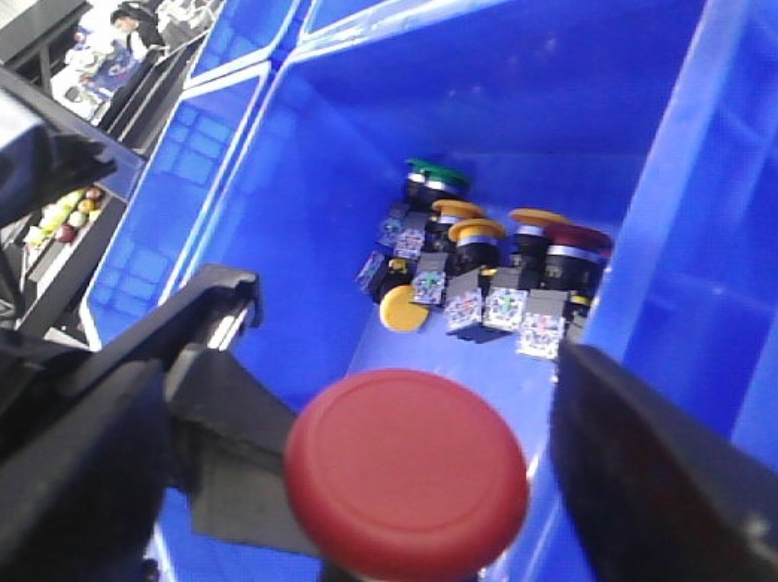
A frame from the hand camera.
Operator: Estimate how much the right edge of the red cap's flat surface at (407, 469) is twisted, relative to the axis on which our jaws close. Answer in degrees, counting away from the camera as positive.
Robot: 2
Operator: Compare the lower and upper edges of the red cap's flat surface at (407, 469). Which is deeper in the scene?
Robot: upper
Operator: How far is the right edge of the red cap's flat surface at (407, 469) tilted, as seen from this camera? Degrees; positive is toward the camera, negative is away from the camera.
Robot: -4
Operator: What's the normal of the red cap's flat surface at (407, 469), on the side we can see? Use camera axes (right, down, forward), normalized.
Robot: x=0.04, y=-0.71, z=-0.70
